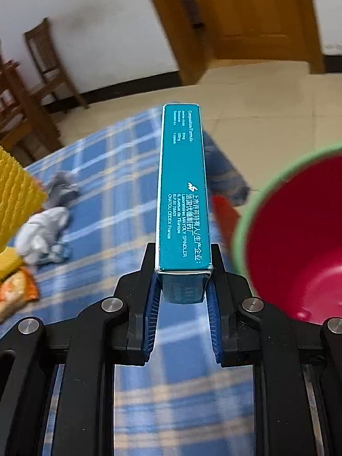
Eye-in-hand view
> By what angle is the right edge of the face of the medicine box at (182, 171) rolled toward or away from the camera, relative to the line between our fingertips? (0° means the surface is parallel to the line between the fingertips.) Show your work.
Normal (right, down, forward): x=-0.05, y=-0.45, z=-0.89
Line between the fingertips: x=1.00, y=0.01, z=-0.05
Result: Toward the camera by 1 degree.
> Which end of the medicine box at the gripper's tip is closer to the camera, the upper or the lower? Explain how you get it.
Ends: lower (186, 303); upper (180, 103)
Axis, upper to lower (right, down, forward): x=0.00, y=0.91, z=-0.42
Result: The lower end.
